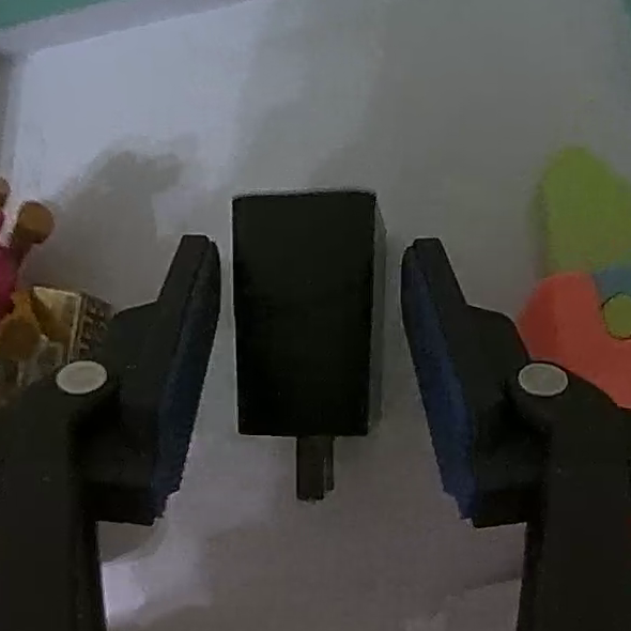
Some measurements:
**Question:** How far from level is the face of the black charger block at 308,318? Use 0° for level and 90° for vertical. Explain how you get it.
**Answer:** Normal (right, down, forward): x=-0.02, y=0.02, z=-1.00
Up: x=-0.16, y=-0.14, z=-0.98
Result: 13 degrees

